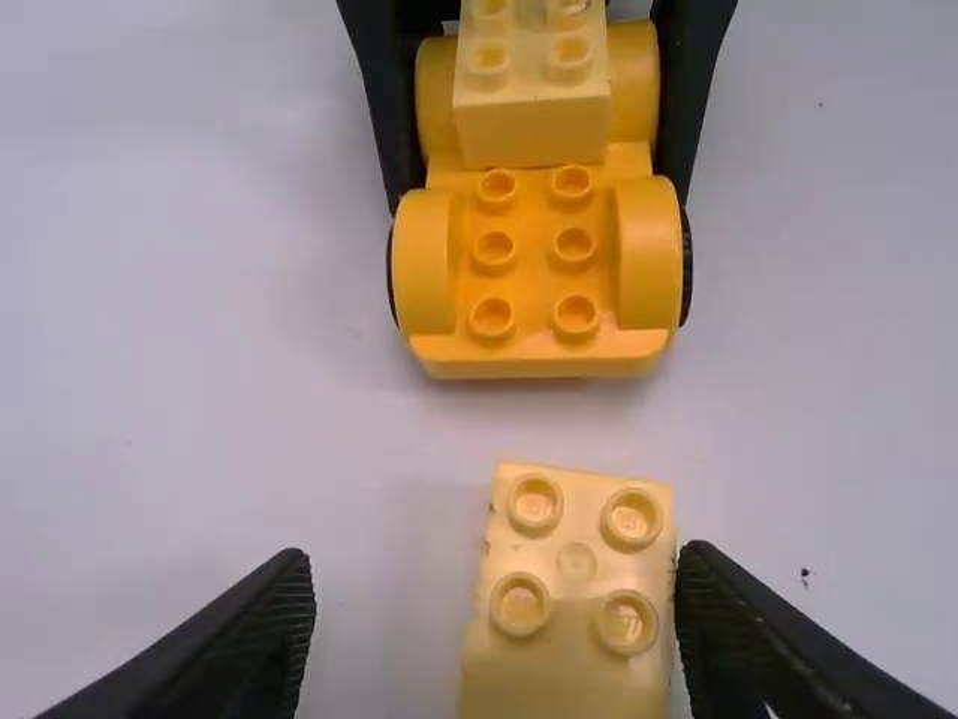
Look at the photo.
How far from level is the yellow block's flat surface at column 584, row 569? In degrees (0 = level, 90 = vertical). 1°.
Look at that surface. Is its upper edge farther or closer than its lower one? Farther.
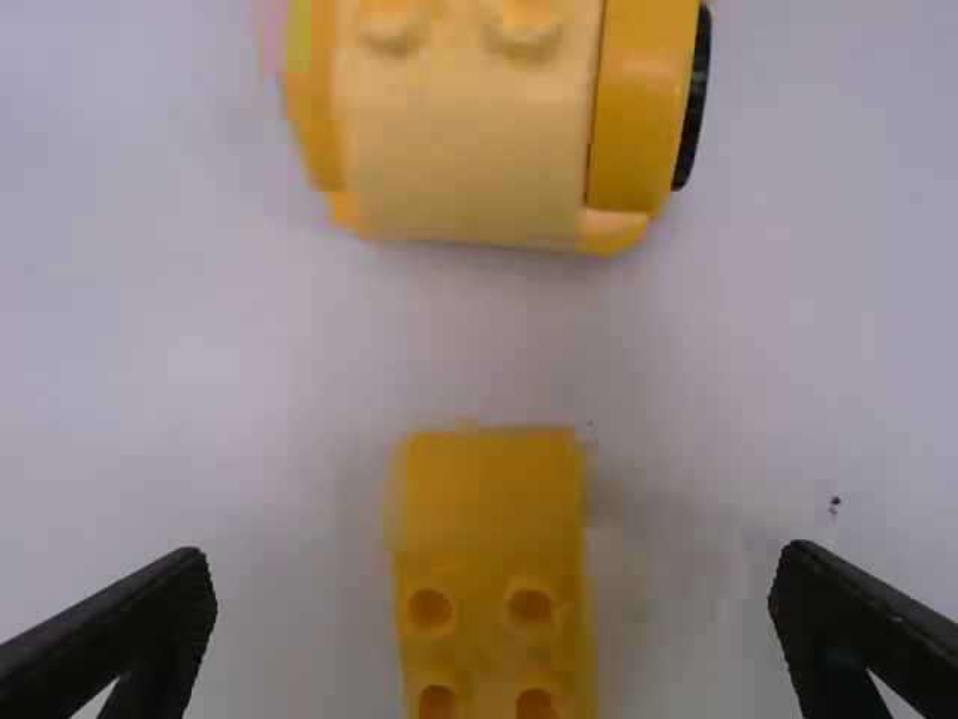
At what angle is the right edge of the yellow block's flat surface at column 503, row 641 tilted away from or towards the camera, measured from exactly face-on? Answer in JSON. {"direction": "towards", "degrees": 4}
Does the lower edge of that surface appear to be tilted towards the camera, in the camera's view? No.
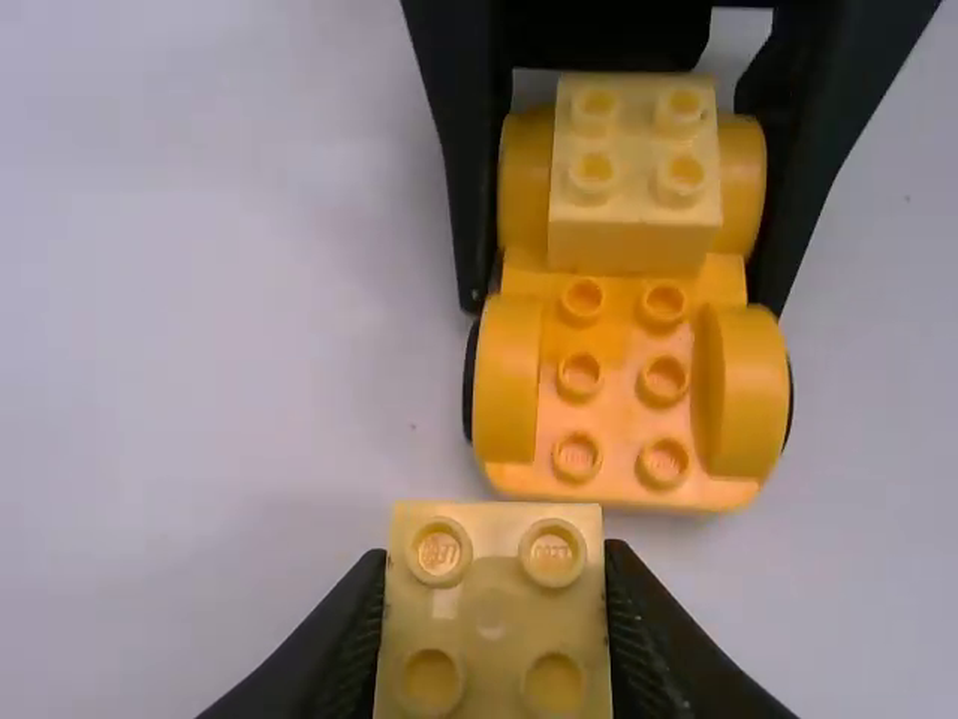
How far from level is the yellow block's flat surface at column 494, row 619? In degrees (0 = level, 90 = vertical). 4°.
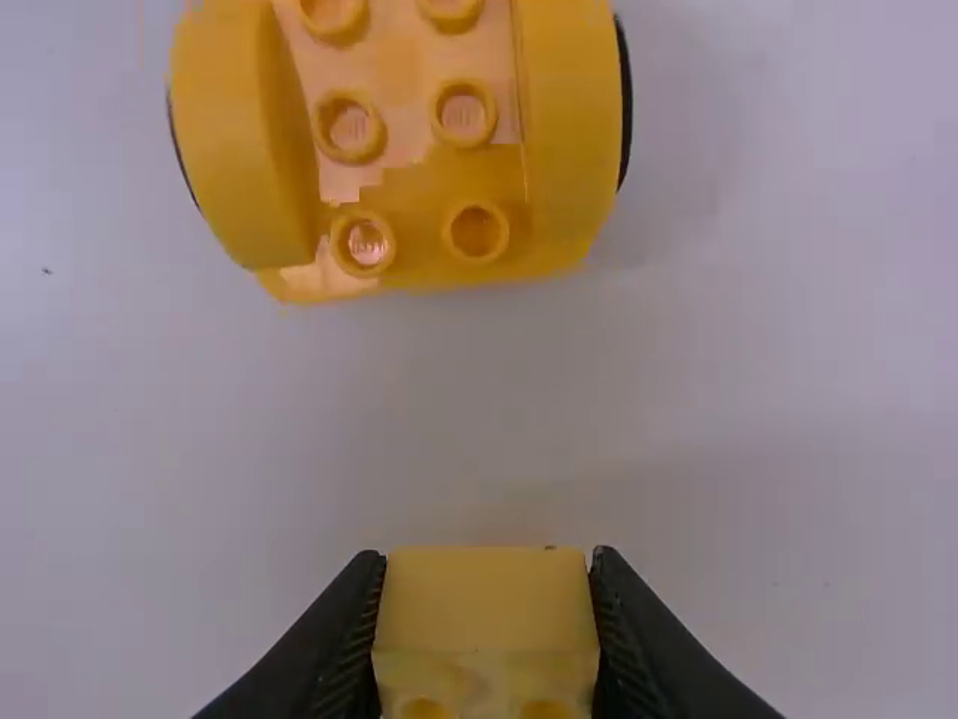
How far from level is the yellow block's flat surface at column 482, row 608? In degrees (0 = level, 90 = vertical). 72°.
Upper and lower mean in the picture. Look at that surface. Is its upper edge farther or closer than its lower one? Farther.
